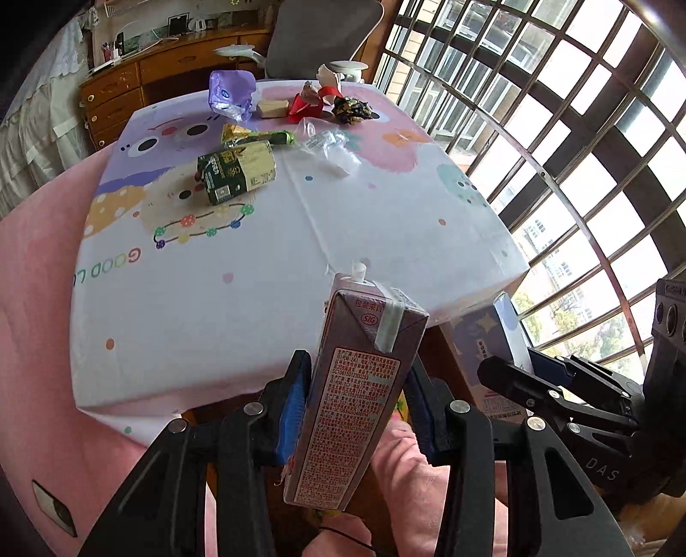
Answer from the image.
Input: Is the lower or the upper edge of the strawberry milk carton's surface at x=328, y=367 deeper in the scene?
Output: Lower
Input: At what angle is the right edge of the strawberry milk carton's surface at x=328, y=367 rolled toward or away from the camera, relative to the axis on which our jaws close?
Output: 5 degrees away
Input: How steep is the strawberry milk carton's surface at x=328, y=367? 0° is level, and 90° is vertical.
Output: 39 degrees
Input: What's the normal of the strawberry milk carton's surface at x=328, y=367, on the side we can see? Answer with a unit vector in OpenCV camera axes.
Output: [0.06, 0.15, -0.99]
